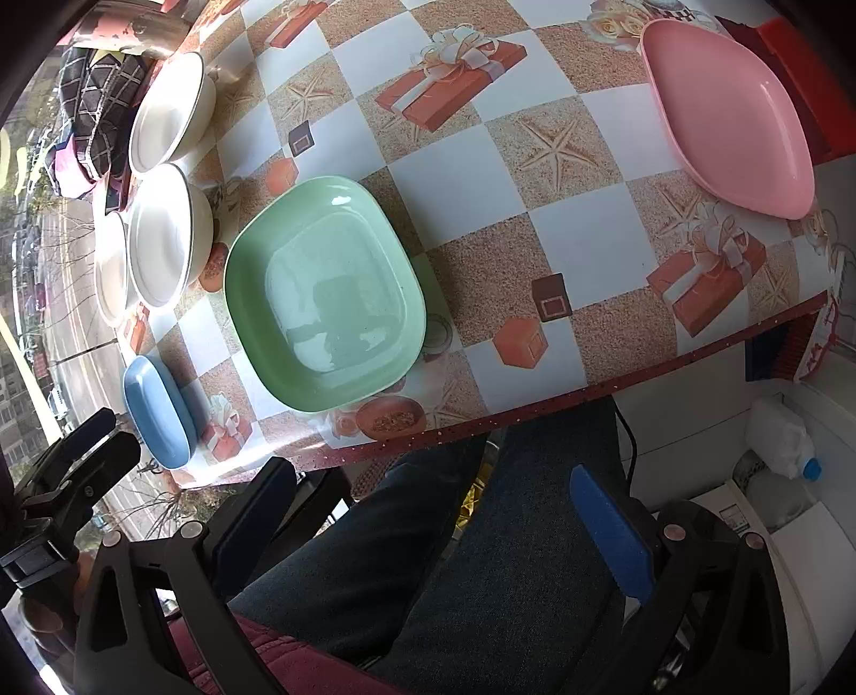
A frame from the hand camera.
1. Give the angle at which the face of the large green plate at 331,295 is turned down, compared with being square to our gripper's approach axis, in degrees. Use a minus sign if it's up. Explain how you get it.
Normal (right, down, forward): (-0.23, 0.27, -0.93)
Fingers: (0.01, -0.21, 0.98)
Result: 4
